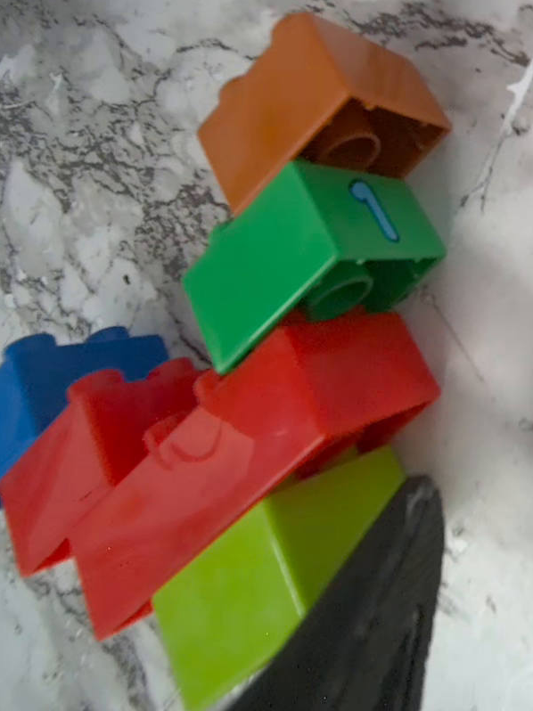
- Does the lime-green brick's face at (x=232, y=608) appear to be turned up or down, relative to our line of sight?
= down
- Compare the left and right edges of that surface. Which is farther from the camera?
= left
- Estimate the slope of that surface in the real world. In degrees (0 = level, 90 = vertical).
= 2 deg
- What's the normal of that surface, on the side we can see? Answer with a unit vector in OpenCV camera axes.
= [-0.72, 0.11, -0.68]
